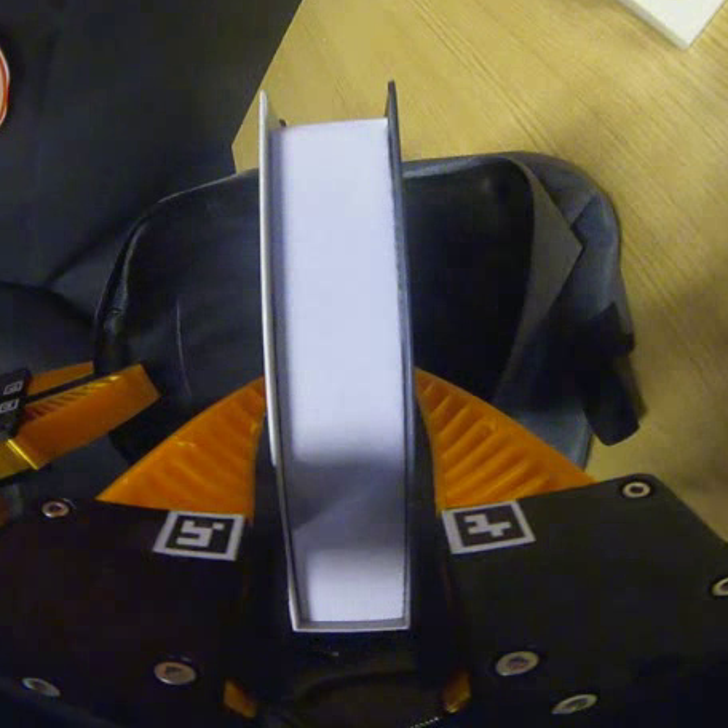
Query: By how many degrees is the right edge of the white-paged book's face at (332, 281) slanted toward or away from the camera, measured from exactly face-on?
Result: toward the camera by 6°
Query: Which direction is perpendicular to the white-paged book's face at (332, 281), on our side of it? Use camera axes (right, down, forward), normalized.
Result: [-0.05, 0.11, -0.99]
